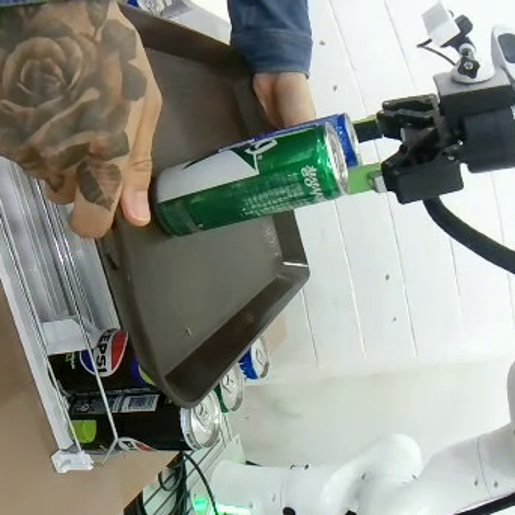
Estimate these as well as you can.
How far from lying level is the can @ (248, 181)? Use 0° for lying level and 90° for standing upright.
86 degrees

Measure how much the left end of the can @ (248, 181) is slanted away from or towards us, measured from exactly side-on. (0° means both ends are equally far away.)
18 degrees away from us

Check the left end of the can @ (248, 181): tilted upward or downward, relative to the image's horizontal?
downward

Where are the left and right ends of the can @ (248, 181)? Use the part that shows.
(153, 211) and (344, 154)

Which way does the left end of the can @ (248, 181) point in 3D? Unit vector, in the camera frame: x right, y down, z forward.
x=-0.92, y=0.23, z=0.33

